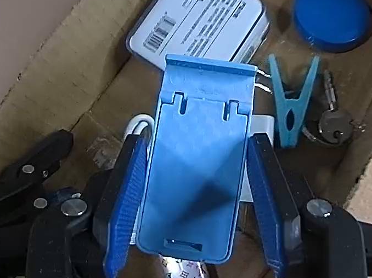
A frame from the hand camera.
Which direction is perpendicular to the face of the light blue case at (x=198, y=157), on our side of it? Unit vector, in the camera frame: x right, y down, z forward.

[-0.09, -0.05, -0.99]

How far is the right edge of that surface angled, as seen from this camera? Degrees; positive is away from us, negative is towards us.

-3

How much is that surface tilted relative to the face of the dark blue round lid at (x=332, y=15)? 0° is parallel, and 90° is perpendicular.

14 degrees

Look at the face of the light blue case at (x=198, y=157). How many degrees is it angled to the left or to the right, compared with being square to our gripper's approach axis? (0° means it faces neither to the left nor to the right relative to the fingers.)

left by 4 degrees

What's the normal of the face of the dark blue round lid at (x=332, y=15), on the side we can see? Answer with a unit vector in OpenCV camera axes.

[-0.23, -0.24, -0.94]

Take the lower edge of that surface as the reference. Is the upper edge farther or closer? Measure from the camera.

farther

